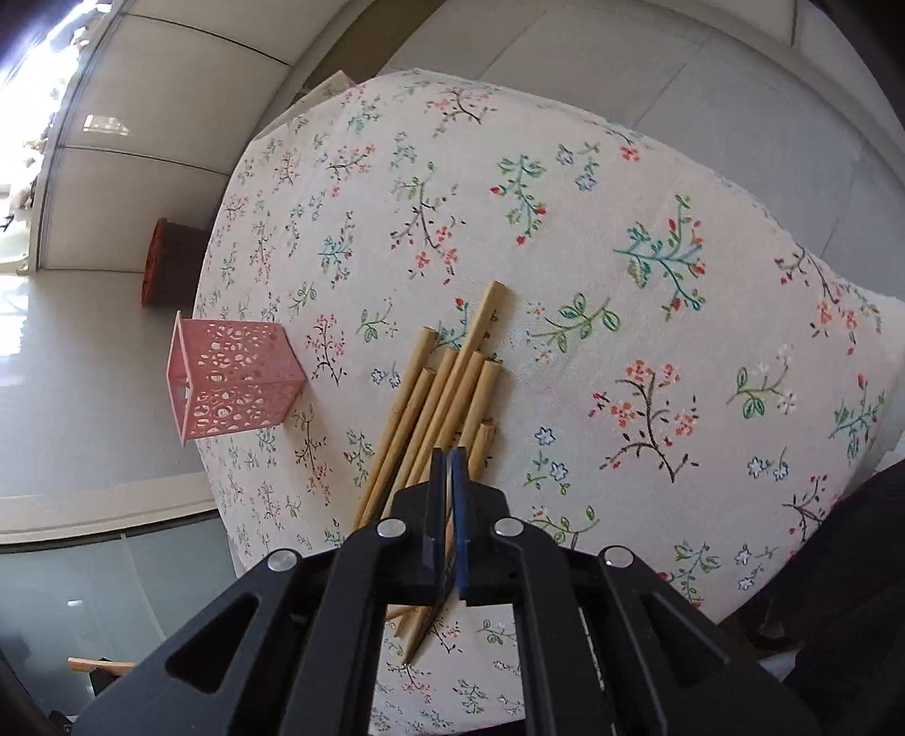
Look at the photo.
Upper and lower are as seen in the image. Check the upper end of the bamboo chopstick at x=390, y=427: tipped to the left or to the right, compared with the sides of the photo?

to the right

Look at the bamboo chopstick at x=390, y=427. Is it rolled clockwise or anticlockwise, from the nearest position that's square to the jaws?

clockwise

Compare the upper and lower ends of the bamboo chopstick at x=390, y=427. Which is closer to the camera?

the upper end

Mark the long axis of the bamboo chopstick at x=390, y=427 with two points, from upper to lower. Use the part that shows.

x=429, y=328 and x=354, y=527

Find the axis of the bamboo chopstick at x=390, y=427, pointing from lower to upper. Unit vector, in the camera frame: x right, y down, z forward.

x=0.38, y=-0.88, z=-0.28

